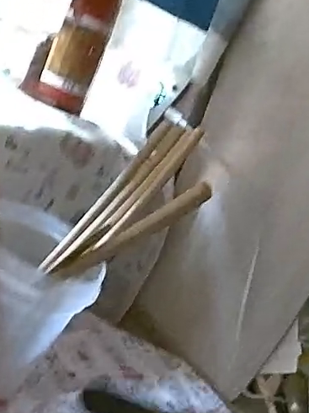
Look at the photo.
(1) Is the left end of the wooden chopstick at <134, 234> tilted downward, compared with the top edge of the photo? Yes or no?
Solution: yes
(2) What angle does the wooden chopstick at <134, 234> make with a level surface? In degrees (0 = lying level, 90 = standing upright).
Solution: 50°
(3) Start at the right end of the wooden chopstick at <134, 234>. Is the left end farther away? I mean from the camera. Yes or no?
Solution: yes
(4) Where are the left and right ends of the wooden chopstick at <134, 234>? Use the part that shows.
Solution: <54, 277> and <211, 188>
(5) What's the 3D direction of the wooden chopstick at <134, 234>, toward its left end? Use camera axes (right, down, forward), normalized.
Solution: [-0.64, 0.36, 0.68]
